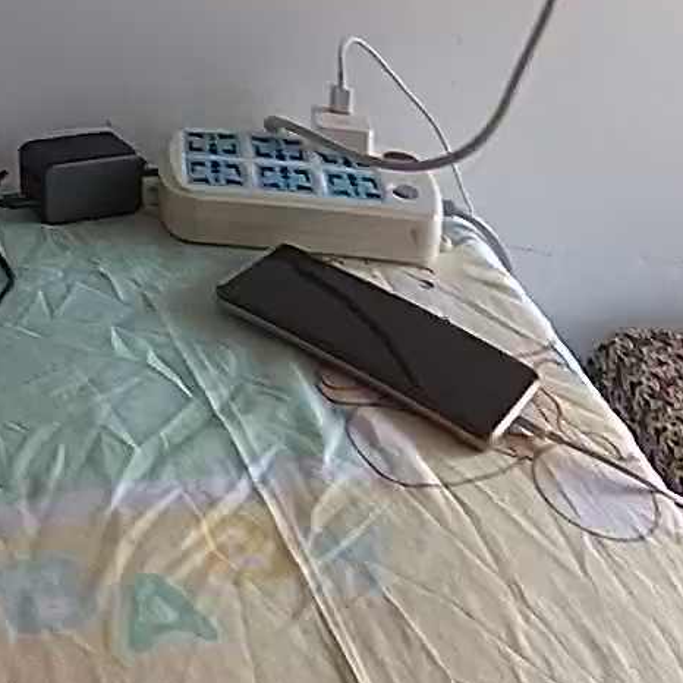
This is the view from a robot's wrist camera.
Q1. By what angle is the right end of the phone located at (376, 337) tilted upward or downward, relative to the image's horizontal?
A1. Down by 29 degrees.

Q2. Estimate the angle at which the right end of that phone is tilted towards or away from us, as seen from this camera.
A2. Towards by 20 degrees.

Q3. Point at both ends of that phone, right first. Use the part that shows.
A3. (520, 421) and (227, 261)

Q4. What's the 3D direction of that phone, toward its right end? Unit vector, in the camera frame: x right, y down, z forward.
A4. [0.84, 0.41, -0.36]

